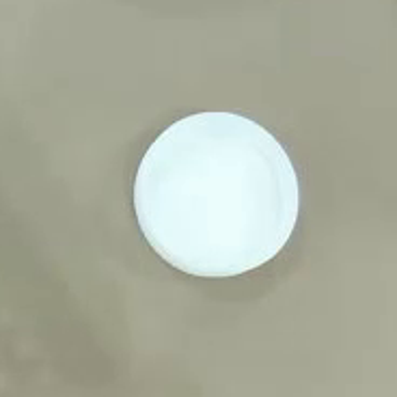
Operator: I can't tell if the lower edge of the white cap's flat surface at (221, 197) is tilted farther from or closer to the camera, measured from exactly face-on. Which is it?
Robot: Closer
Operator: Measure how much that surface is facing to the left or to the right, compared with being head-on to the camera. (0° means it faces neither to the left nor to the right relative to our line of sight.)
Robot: 20 degrees right
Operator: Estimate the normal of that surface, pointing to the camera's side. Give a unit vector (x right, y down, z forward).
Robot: [0.30, -0.23, -0.92]
